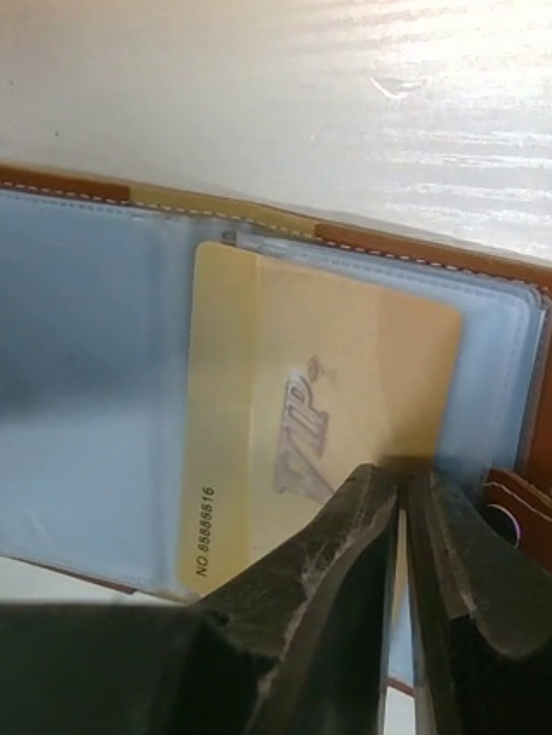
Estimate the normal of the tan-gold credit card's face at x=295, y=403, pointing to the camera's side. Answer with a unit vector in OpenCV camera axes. (-0.54, 0.27, -0.80)
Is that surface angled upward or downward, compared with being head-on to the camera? Down.
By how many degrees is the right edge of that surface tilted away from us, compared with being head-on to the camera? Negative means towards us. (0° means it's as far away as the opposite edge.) -33
